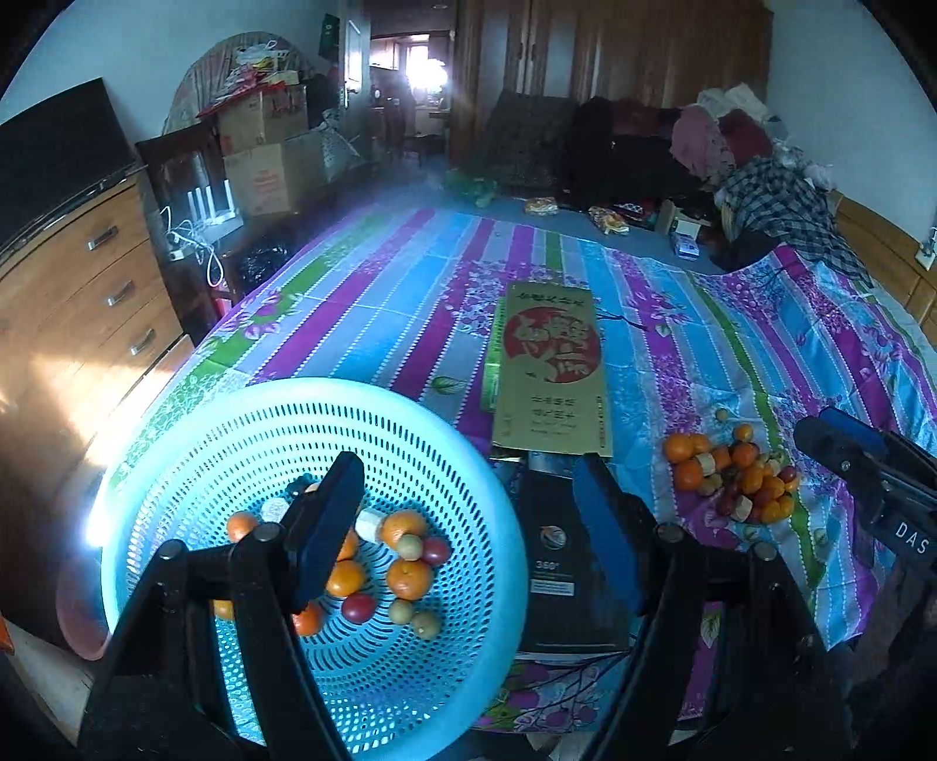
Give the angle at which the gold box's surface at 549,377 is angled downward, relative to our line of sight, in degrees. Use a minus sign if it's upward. -37
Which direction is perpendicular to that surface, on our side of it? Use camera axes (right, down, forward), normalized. [0.01, -0.58, -0.81]
